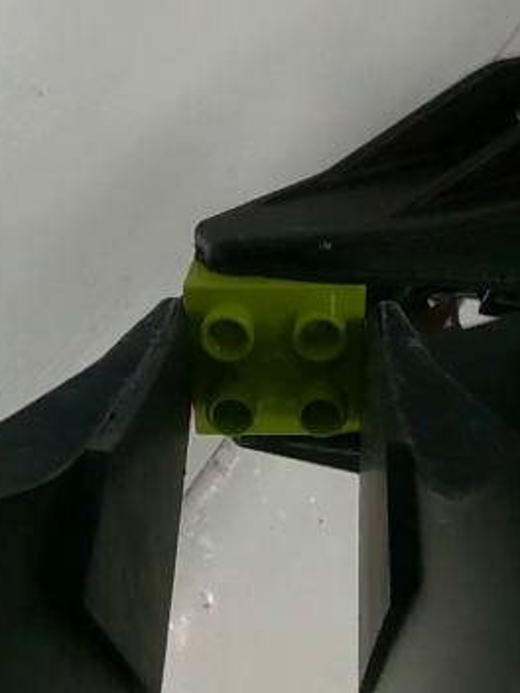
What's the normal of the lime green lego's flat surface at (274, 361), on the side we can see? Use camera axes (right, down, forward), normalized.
x=-0.12, y=0.36, z=-0.93

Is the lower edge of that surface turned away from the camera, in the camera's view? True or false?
true

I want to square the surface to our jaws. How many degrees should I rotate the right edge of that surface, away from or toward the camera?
turn it away from the camera by 4 degrees

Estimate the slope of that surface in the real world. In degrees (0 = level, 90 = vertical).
50 degrees

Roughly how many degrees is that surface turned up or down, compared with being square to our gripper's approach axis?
up by 38 degrees

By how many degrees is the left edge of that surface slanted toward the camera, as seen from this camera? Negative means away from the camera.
-6

